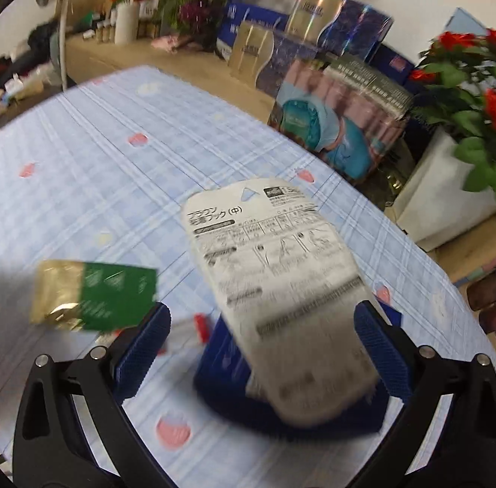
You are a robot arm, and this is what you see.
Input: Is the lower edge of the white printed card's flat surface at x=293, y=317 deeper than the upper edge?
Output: nope
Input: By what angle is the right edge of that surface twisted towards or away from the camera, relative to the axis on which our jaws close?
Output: away from the camera by 8 degrees
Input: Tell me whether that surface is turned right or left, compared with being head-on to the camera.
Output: right
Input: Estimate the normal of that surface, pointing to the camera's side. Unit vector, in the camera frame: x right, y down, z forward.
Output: x=0.09, y=-0.66, z=-0.74
